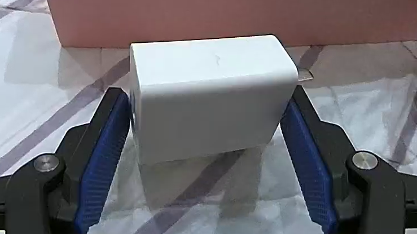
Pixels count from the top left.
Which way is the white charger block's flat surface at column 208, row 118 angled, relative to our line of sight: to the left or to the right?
Right.
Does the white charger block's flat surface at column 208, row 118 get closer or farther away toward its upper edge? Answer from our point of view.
Closer.
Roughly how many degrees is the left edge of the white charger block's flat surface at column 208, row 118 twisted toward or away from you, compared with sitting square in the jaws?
12 degrees toward.
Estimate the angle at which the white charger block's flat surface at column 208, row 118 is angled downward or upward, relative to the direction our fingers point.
22 degrees down.
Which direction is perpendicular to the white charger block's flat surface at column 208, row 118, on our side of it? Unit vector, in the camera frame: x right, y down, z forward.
x=0.24, y=0.81, z=-0.54
